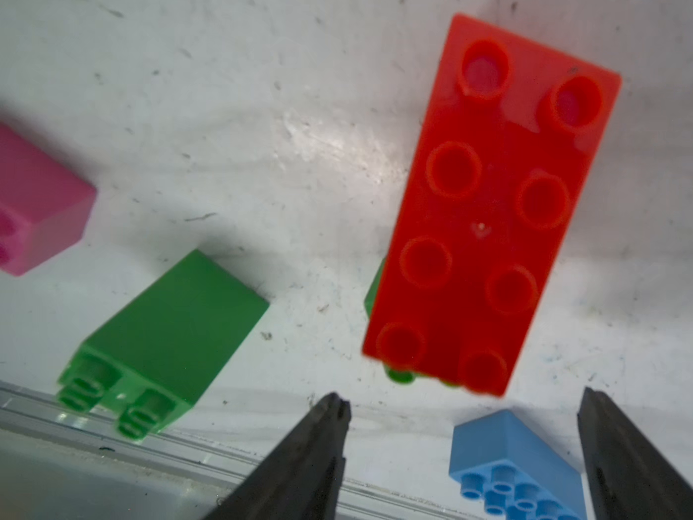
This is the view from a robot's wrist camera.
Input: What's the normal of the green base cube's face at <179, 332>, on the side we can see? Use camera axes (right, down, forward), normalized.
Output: [0.57, -0.44, -0.69]
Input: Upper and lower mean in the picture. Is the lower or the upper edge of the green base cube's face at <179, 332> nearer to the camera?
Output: Lower
